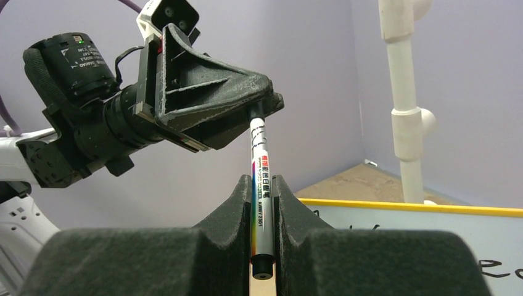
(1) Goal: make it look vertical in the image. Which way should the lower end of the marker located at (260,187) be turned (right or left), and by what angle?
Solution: turn it 2 deg left
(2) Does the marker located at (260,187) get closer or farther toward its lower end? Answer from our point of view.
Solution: closer
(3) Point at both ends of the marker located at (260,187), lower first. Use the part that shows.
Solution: (264,279) and (257,102)
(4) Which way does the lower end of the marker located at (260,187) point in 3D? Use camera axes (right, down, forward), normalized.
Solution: x=0.03, y=0.61, z=-0.79
